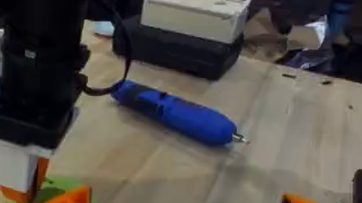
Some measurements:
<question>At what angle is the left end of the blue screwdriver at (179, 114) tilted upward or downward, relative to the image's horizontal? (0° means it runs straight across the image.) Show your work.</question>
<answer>Ends: left (114, 87); right (246, 142)
Result: Up by 23°.</answer>
